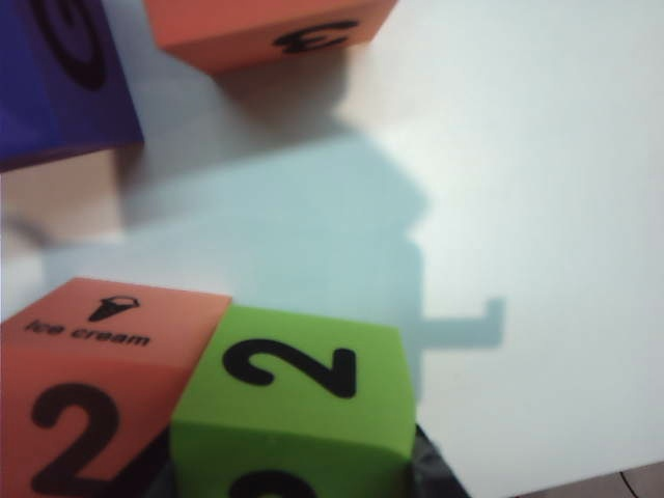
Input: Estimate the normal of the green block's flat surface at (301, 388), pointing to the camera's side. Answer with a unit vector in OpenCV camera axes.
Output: x=0.14, y=-0.96, z=-0.25
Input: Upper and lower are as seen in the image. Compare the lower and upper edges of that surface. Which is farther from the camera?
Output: The upper edge.
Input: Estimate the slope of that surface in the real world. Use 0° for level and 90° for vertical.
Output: 89 deg.
